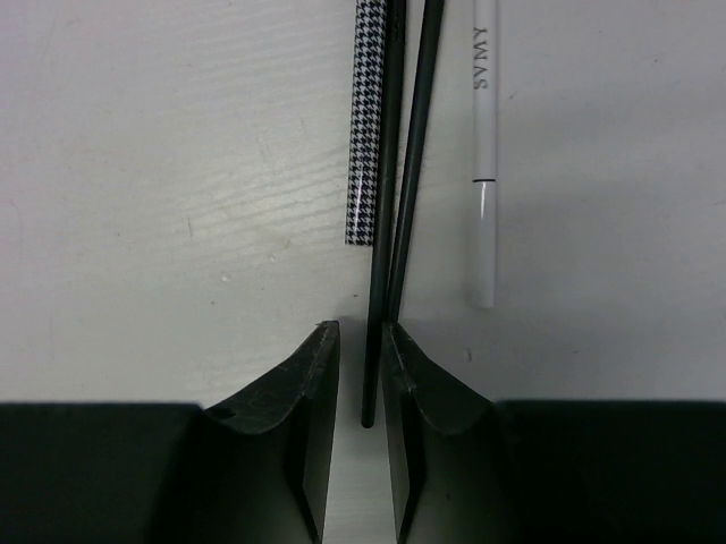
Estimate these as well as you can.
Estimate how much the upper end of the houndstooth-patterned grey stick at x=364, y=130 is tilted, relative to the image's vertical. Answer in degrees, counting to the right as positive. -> 3
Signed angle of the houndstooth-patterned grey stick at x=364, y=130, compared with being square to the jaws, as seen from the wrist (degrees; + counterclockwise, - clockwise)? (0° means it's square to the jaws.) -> -5
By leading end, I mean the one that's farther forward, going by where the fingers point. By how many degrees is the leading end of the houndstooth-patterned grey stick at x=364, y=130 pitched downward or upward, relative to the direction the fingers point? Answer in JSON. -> {"direction": "up", "degrees": 48}
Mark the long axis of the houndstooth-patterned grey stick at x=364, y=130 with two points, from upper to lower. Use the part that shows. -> x=371, y=0 and x=357, y=244
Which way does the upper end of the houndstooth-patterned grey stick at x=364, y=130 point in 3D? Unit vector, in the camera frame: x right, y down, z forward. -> x=0.06, y=-0.99, z=-0.12
